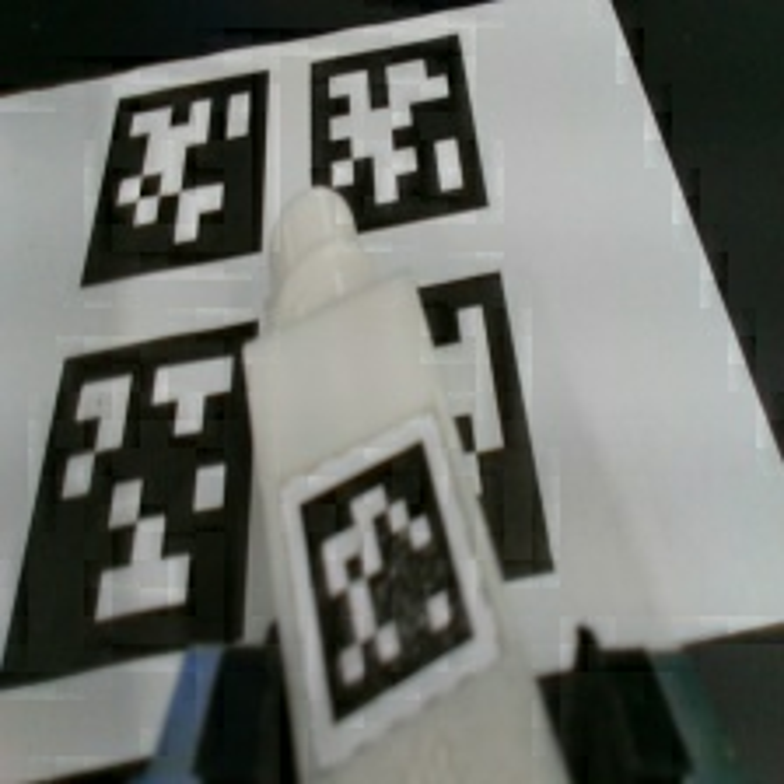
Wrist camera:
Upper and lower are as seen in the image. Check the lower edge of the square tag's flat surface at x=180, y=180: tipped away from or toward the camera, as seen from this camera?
Toward.

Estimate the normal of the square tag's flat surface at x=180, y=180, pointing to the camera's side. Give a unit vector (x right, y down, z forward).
[-0.07, -0.64, -0.77]

